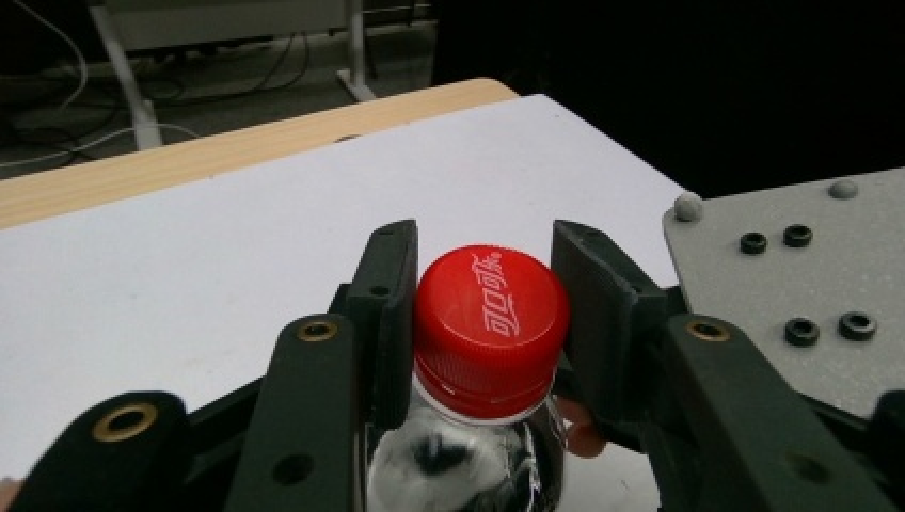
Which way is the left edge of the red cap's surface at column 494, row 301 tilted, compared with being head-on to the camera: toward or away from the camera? Toward the camera.
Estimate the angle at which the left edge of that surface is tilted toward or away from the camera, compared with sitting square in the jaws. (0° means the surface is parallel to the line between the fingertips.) 5° toward the camera.
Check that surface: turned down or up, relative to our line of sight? Up.
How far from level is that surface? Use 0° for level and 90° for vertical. 5°.
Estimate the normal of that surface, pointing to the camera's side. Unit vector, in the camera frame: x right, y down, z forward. [0.09, -0.74, -0.67]
